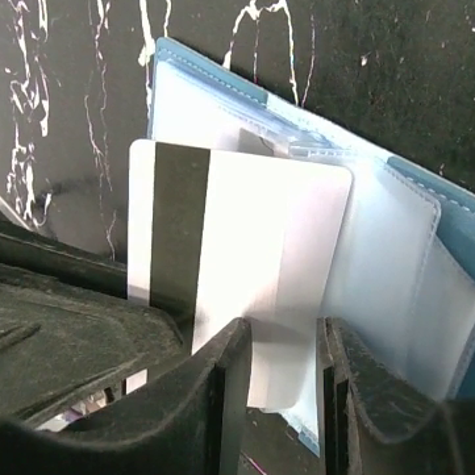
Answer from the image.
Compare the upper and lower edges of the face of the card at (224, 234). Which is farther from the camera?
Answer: The lower edge.
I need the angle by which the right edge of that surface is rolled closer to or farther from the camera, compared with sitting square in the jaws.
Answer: Closer to the camera by 1 degree.
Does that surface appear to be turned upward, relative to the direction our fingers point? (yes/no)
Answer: Yes.
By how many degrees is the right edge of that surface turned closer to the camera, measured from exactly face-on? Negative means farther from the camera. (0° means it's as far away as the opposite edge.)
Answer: 9
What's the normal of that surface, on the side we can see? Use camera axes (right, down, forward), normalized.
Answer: (-0.12, 0.36, -0.92)
